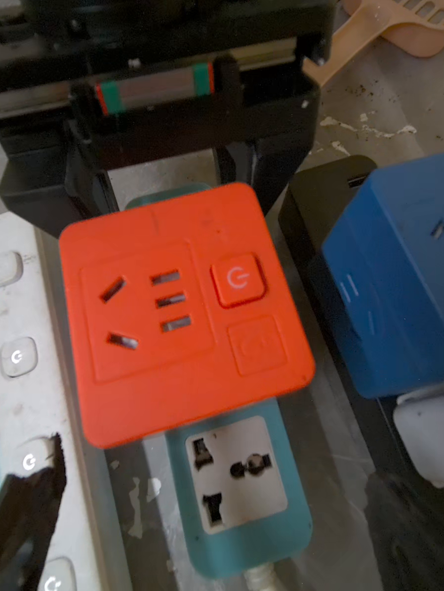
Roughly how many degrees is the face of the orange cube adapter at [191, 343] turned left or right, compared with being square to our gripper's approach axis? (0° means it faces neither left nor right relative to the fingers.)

left by 2 degrees

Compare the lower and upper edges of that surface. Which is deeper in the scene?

the upper edge

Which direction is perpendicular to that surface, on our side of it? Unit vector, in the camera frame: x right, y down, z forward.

x=0.02, y=-0.32, z=-0.95

